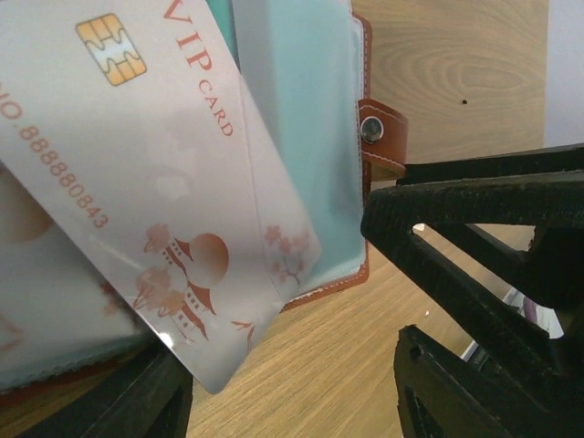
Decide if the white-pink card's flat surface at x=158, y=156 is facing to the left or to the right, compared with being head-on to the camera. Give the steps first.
Normal (right, down, forward): x=0.73, y=0.05, z=-0.69
Result: right

